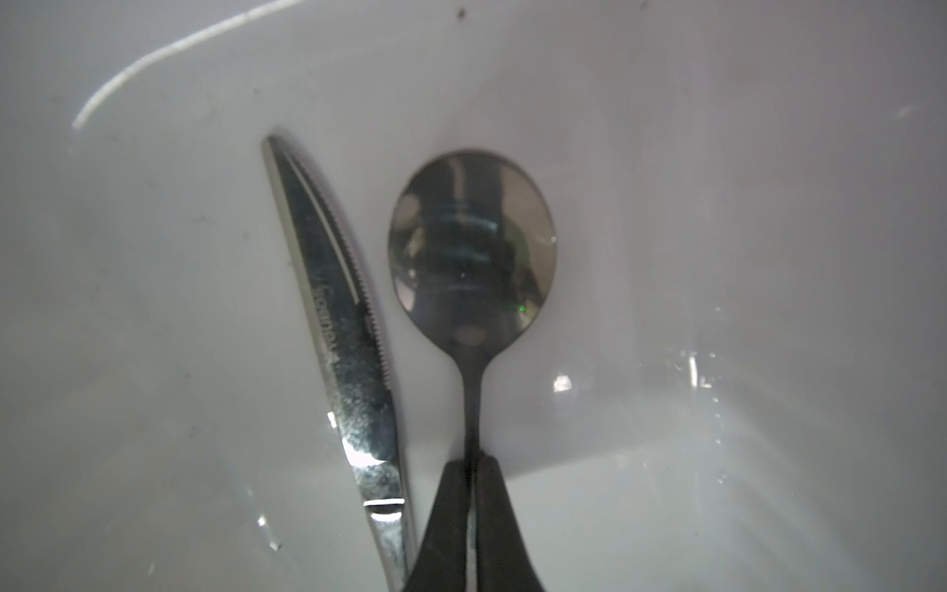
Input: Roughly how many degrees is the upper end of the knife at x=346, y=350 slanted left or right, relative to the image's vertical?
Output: 15° left.
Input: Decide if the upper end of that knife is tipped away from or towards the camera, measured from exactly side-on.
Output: Towards the camera.
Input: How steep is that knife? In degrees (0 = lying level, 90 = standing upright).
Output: 2°.
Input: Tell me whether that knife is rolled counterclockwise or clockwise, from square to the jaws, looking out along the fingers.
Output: Counterclockwise.
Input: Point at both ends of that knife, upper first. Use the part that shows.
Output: x=289, y=133 and x=408, y=584
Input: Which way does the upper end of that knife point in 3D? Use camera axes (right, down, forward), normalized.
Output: x=-0.14, y=-0.94, z=-0.32
